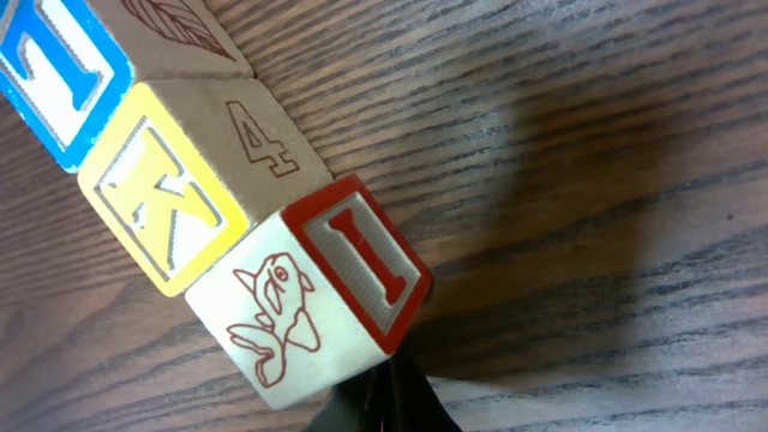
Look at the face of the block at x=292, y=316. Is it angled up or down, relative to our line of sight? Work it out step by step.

Normal (right, down, forward): x=-0.31, y=0.28, z=-0.91
Result: Down.

